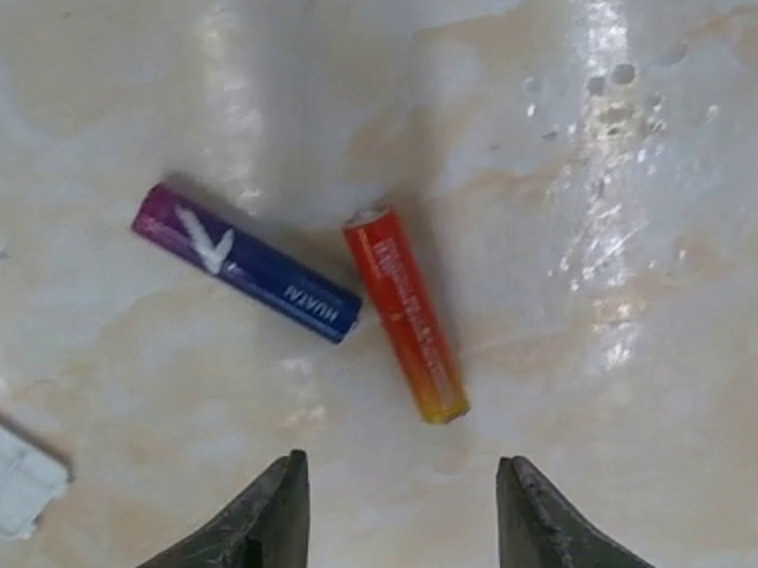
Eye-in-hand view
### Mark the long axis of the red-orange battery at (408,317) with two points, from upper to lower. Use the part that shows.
(364,212) and (451,420)

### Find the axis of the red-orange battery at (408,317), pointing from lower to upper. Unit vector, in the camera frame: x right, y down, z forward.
(-0.37, -0.88, -0.30)

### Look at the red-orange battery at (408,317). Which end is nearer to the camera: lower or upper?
Upper

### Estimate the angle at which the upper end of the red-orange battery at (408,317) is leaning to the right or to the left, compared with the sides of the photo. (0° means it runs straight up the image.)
23° left

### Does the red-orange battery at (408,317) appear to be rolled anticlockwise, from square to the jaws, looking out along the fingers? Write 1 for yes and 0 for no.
1

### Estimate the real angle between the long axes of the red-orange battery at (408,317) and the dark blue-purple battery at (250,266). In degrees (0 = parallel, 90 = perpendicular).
37°

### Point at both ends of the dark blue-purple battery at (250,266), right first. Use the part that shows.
(354,323) and (141,205)

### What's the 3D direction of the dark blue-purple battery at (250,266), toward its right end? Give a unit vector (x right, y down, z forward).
(0.86, 0.49, 0.18)

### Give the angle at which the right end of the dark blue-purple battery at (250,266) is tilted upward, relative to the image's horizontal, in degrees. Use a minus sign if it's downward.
-29

